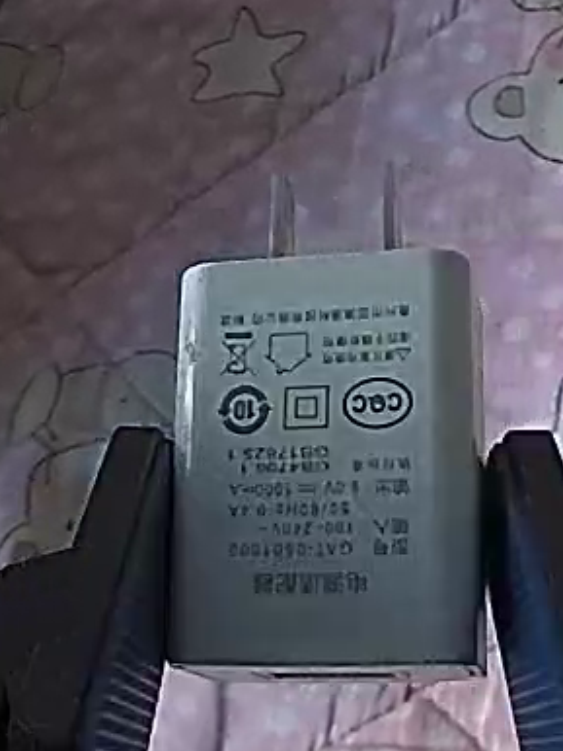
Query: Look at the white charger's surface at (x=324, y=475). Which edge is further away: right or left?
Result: The left edge.
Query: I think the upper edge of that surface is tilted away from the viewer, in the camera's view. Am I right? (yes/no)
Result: Yes.
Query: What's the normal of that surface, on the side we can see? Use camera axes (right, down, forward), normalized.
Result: x=-0.27, y=-0.28, z=-0.92
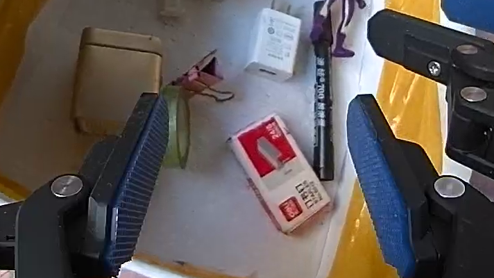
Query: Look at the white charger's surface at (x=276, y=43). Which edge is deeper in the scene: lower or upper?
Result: The upper edge.
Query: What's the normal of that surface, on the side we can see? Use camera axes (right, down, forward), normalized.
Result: x=0.26, y=-0.14, z=-0.95
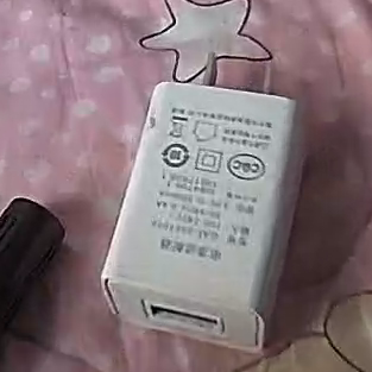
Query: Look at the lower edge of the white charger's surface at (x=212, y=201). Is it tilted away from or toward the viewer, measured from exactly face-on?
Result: Toward the viewer.
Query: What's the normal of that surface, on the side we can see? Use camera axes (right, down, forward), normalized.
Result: x=-0.12, y=-0.48, z=-0.87
